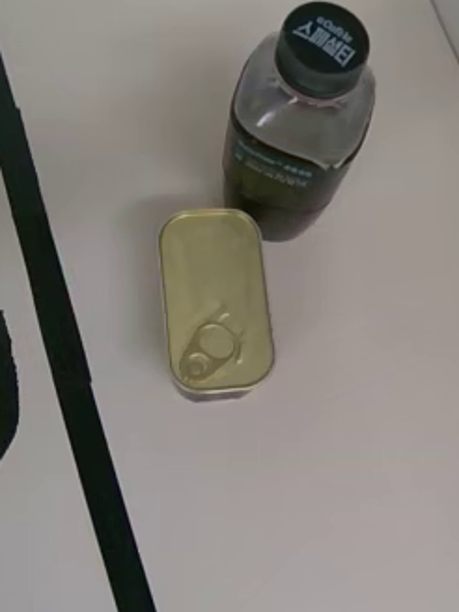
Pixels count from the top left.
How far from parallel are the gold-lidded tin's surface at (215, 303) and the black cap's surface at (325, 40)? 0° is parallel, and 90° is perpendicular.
1°

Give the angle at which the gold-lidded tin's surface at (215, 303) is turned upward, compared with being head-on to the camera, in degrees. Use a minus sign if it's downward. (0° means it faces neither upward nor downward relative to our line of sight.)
15

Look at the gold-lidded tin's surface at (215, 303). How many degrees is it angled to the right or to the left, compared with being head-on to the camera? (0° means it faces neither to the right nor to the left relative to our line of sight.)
3° right

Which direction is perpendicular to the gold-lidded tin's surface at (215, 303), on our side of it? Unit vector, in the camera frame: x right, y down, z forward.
x=0.07, y=-0.26, z=-0.96

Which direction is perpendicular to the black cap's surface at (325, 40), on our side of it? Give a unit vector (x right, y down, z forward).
x=0.07, y=-0.27, z=-0.96

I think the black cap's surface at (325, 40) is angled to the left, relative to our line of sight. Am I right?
nope

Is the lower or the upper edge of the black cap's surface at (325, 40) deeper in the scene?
upper

